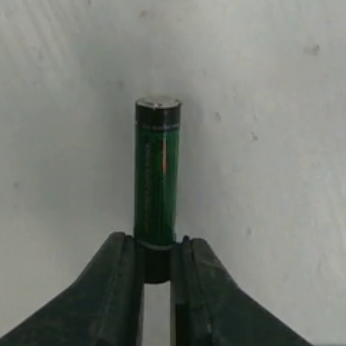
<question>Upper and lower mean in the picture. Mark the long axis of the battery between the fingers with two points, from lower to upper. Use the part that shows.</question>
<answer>column 156, row 282 and column 156, row 96</answer>
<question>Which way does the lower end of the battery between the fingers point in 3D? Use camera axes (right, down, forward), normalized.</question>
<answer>[-0.01, 0.94, 0.35]</answer>
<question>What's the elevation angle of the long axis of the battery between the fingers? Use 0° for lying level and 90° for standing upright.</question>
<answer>2 degrees.</answer>
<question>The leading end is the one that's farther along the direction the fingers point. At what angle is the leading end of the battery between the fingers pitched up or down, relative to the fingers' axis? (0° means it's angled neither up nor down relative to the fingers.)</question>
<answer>Up by 60 degrees.</answer>
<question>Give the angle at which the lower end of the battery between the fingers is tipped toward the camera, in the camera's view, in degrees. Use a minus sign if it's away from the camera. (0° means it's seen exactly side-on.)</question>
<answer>-23</answer>
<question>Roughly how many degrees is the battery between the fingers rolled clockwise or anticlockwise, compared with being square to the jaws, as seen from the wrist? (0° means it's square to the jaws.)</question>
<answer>0 degrees.</answer>
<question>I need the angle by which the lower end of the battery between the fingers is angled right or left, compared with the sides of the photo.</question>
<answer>0 degrees.</answer>
